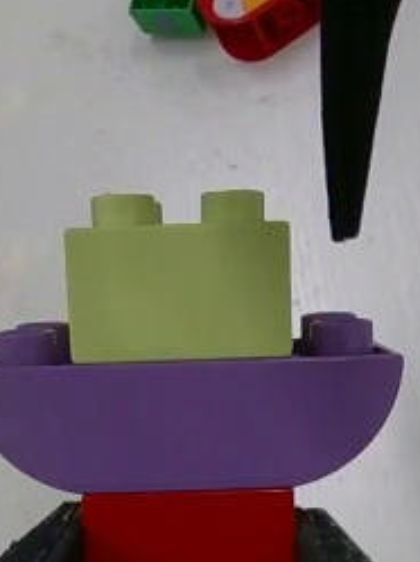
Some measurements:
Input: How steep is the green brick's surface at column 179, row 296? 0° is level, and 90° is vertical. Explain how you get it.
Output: Normal (right, down, forward): [-0.02, 0.03, -1.00]
Up: [-0.32, -0.31, -0.90]
Result: 27°
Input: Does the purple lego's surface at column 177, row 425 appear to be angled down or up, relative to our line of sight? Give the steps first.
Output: Normal (right, down, forward): [-0.01, 0.07, -1.00]
Result: down
